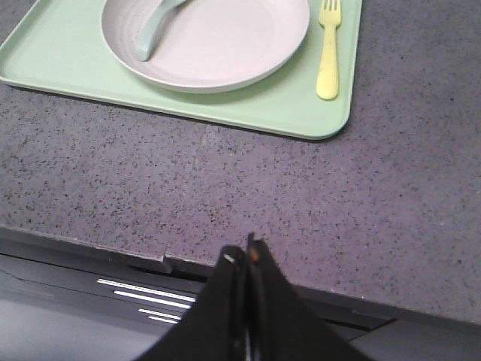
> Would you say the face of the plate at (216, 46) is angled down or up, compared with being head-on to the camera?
Up.
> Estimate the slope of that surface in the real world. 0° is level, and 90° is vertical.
0 deg.
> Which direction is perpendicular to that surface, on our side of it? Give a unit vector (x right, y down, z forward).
x=0.00, y=-0.46, z=-0.89
